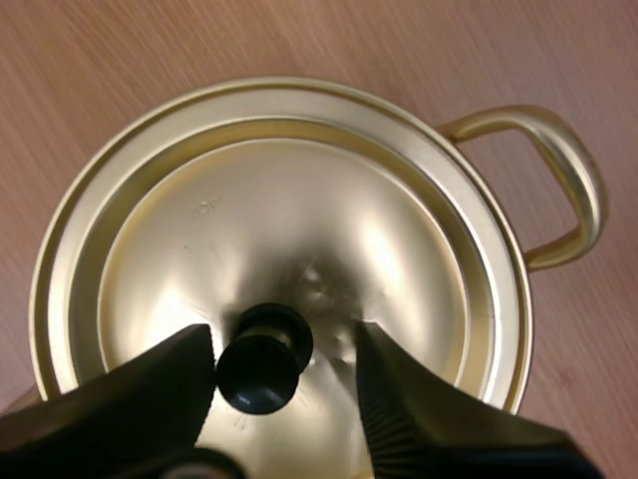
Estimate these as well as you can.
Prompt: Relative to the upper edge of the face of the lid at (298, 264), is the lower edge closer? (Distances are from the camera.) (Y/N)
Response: N

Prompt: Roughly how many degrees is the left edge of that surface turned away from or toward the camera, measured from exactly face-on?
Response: away from the camera by 6°

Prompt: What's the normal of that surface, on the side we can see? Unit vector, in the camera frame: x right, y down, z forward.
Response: (-0.05, 0.09, -1.00)

